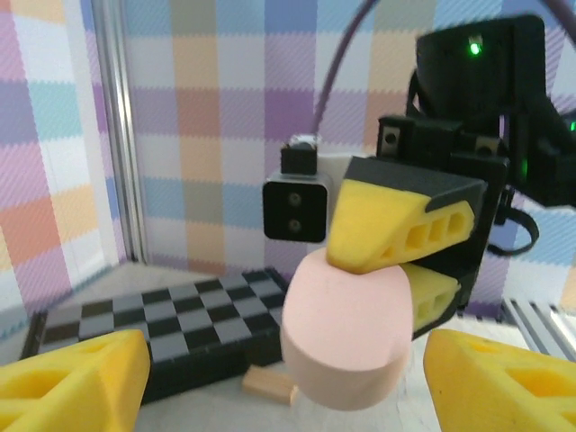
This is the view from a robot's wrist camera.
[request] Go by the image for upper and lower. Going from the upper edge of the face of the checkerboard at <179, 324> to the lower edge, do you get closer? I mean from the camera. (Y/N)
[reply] Y
